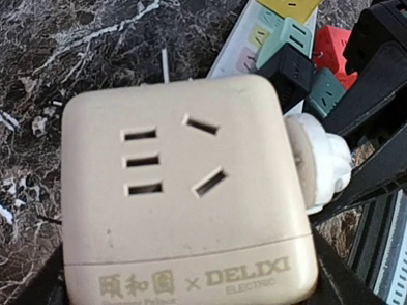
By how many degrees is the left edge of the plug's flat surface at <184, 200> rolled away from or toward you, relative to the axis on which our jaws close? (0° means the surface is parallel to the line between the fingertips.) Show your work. Normal (right, down, forward): [0.04, -0.32, -0.95]
Line between the fingertips: [1.00, -0.02, 0.01]
Result: Toward by 2 deg
